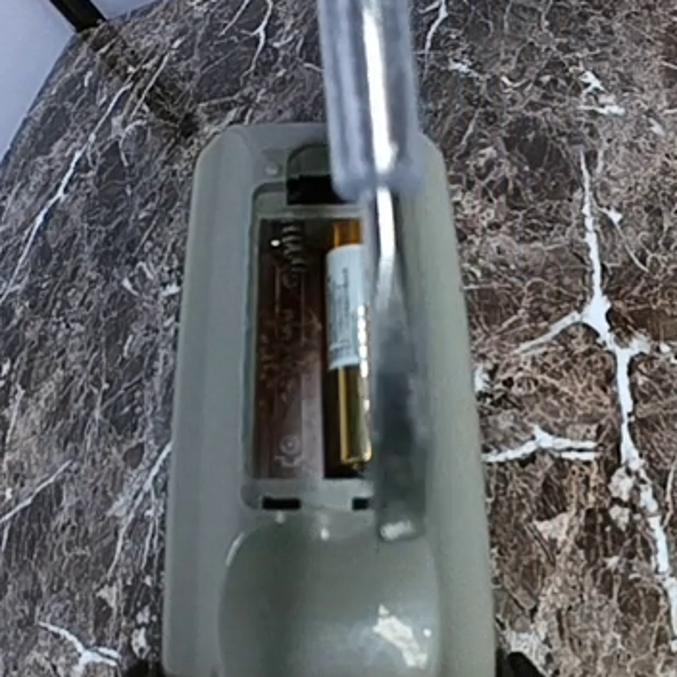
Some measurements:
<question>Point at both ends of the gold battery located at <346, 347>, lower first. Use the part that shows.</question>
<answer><347, 474> and <345, 220></answer>
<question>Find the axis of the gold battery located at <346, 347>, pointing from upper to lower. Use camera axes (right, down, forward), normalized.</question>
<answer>[0.00, 0.89, -0.46]</answer>
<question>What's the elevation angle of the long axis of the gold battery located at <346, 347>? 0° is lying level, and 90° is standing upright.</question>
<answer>1°</answer>
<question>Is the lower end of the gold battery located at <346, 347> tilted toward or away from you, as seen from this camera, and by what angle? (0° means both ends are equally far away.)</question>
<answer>28° toward me</answer>
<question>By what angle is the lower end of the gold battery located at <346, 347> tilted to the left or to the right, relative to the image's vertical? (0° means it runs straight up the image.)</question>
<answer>0°</answer>
